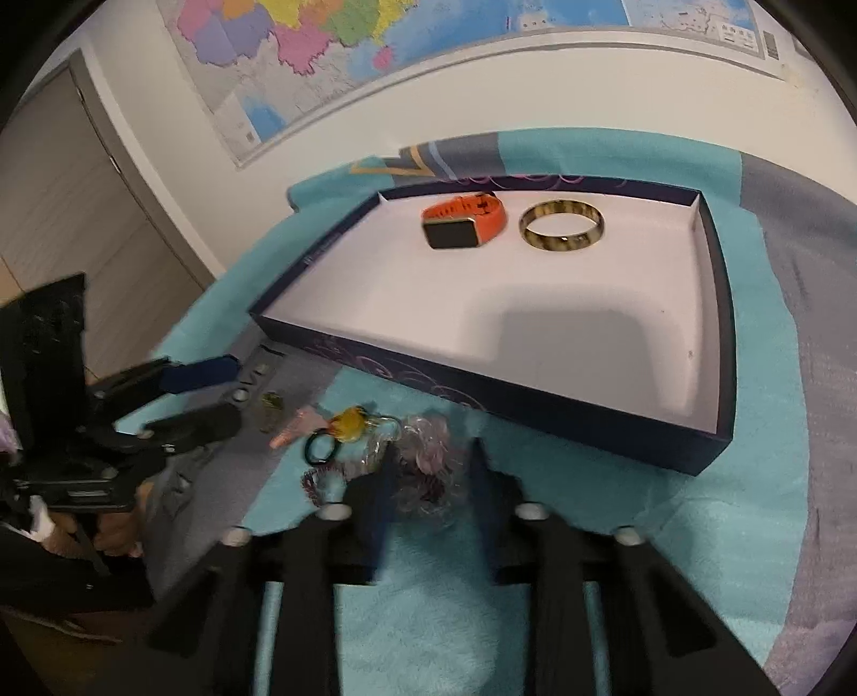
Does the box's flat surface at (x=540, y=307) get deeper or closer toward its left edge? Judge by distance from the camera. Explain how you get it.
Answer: Normal (right, down, forward): x=-0.34, y=-0.63, z=-0.69
Result: deeper
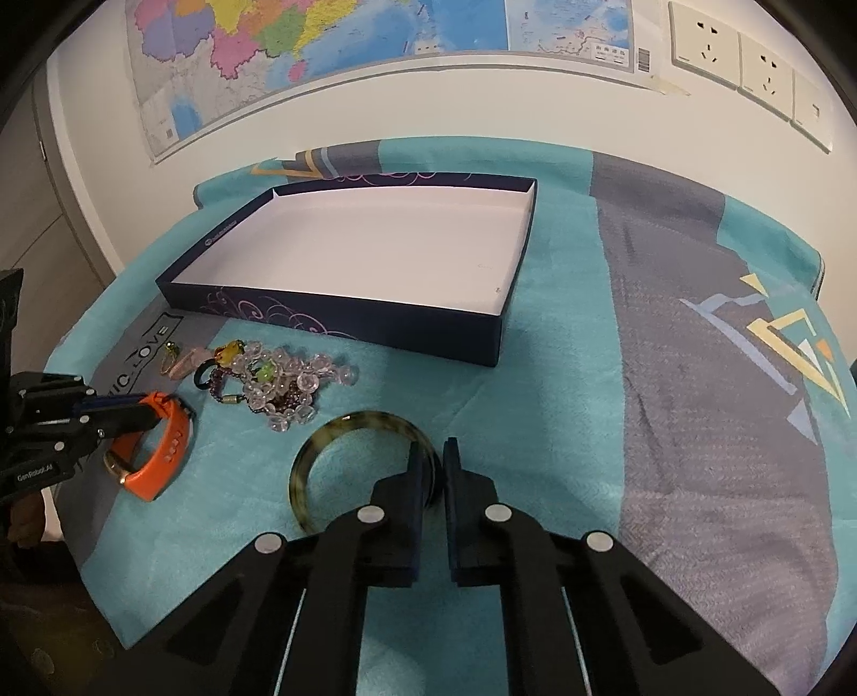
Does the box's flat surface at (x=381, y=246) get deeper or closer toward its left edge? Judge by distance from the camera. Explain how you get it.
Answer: Normal (right, down, forward): x=-0.11, y=-0.65, z=-0.75
Result: deeper
